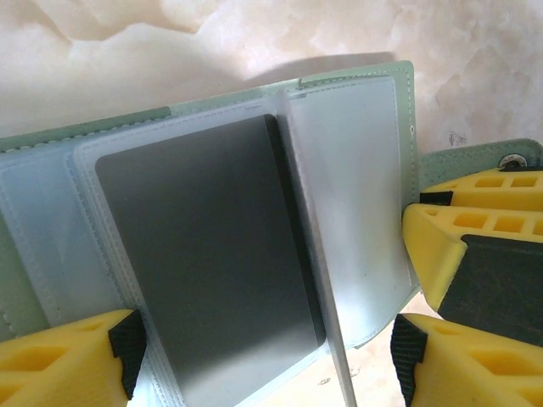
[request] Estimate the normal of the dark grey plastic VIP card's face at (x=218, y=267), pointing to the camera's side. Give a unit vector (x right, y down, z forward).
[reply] [0.53, 0.09, -0.85]
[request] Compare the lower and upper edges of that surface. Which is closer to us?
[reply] Upper
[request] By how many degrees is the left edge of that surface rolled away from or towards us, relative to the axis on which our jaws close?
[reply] 31° towards
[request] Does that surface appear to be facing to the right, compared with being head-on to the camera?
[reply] Yes
